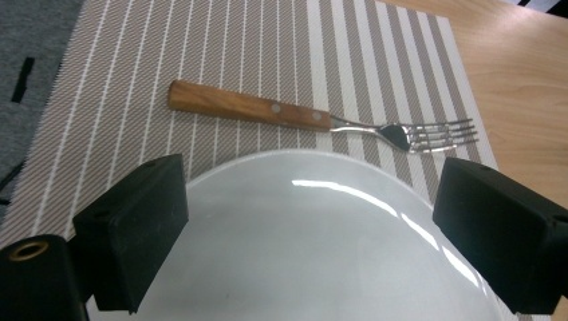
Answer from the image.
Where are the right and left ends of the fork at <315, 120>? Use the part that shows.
<475, 148> and <168, 94>
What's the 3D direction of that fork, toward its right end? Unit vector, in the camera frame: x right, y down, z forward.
[0.94, 0.11, 0.32]
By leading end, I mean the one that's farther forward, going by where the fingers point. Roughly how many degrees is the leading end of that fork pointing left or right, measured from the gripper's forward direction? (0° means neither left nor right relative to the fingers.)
74° right
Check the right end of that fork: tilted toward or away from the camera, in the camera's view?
away
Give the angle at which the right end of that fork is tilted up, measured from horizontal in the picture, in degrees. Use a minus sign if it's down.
-10
